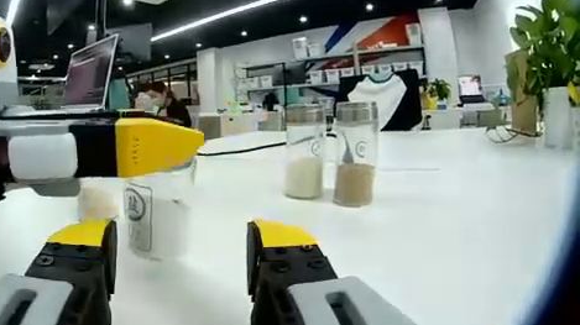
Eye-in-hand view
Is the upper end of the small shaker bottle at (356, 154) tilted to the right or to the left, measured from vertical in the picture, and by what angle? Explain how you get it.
Ends: upper (355, 102); lower (353, 205)
Result: 1 degree to the right

